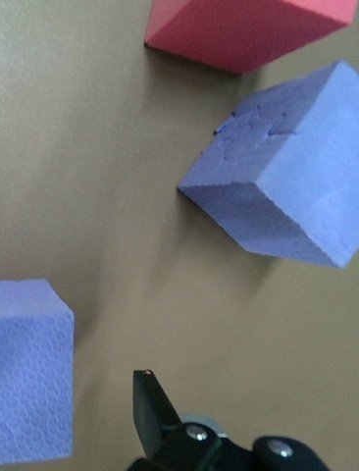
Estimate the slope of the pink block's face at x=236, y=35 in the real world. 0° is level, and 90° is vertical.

89°

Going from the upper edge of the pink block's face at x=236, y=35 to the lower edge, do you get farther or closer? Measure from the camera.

farther

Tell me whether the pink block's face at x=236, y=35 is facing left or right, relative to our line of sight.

left

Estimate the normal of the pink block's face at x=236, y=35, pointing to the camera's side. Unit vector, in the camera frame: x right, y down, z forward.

(-0.22, 0.97, 0.00)

